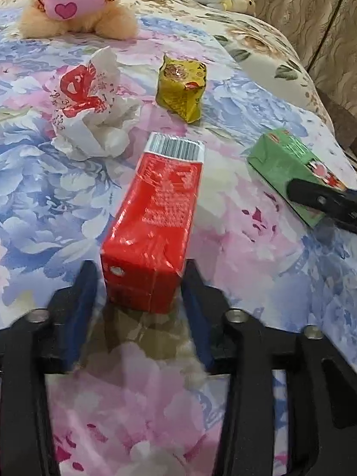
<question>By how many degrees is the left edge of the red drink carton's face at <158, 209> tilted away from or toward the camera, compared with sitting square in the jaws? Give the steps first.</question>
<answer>Normal (right, down, forward): x=0.18, y=-0.57, z=-0.80
Line between the fingertips: x=0.99, y=-0.01, z=0.17
Result: Toward by 2°.</answer>
